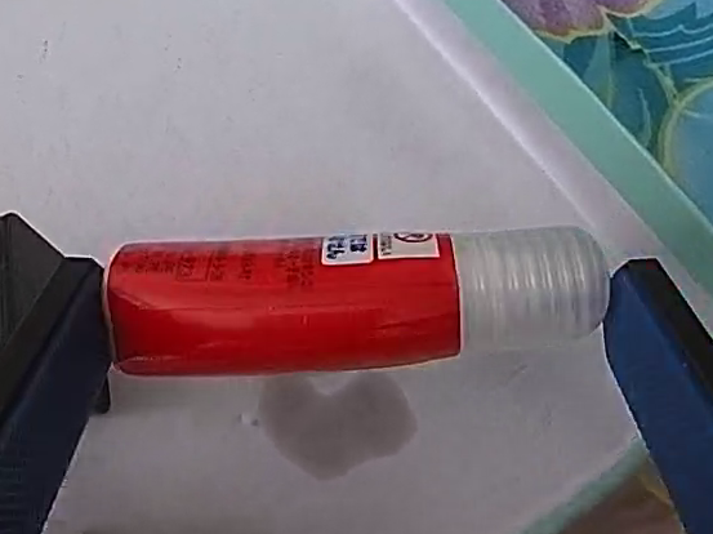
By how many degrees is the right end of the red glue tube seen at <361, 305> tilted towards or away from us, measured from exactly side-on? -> Away by 1 degree.
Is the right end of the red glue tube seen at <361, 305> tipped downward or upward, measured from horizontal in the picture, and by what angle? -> Up by 3 degrees.
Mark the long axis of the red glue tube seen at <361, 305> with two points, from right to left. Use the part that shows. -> <617, 281> and <105, 311>
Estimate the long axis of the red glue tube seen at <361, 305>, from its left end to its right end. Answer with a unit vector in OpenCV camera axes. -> x=1.00, y=-0.06, z=0.01
